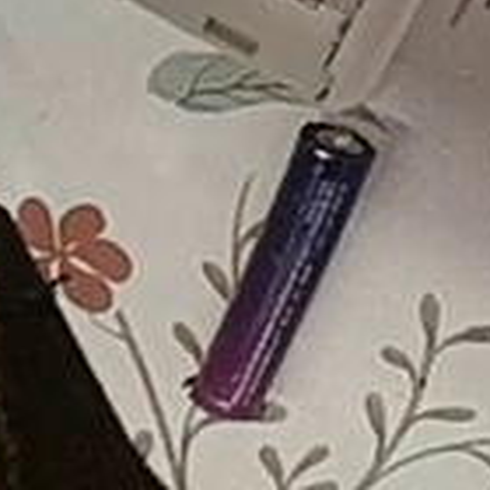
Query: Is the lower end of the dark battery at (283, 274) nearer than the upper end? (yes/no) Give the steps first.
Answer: Ends: lower (213, 417); upper (346, 128)
Axis, upper to lower (right, down, forward): x=-0.33, y=0.83, z=0.45
Result: no
